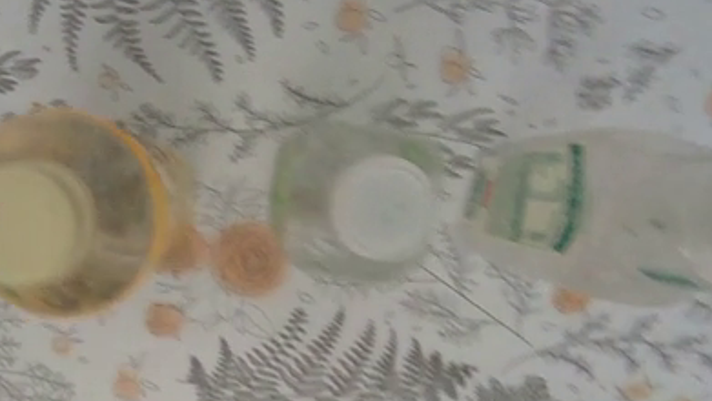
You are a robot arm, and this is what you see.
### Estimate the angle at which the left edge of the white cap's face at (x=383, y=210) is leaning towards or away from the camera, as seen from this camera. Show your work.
Normal (right, down, forward): (0.12, 0.08, -0.99)
Result: towards the camera by 9°

